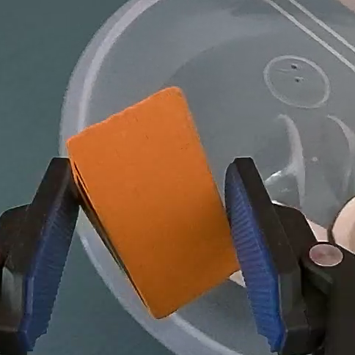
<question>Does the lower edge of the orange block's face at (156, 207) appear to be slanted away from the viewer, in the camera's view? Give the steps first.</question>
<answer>Normal (right, down, forward): (0.40, 0.32, -0.86)
Result: yes</answer>
